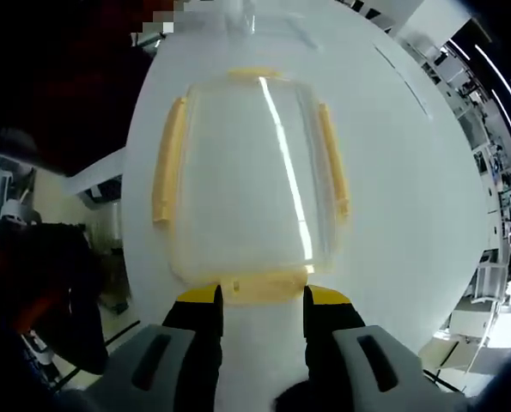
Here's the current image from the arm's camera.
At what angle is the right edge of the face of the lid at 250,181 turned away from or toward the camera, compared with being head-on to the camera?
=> 6 deg away.
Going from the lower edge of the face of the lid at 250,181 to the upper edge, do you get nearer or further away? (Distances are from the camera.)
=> Further away.
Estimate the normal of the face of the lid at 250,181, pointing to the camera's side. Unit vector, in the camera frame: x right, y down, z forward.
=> [0.12, -0.20, -0.97]
